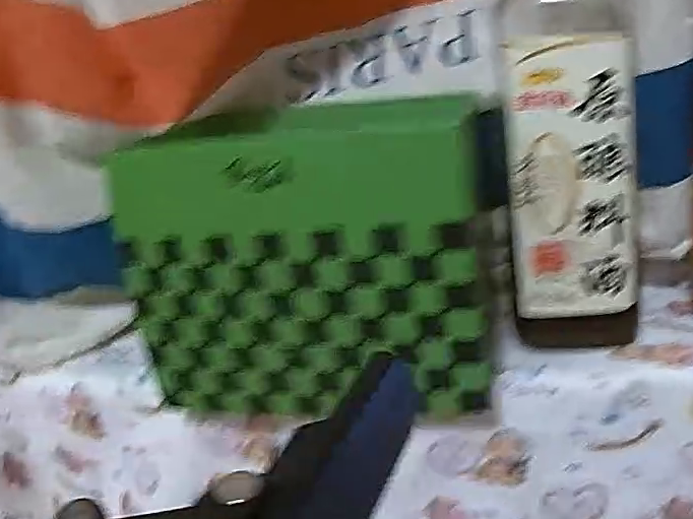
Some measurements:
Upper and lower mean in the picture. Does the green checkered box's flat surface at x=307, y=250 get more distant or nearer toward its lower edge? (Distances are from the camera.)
more distant
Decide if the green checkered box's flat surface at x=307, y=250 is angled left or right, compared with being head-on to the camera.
left
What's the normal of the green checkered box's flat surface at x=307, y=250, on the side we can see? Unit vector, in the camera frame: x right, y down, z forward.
(-0.24, 0.35, -0.90)
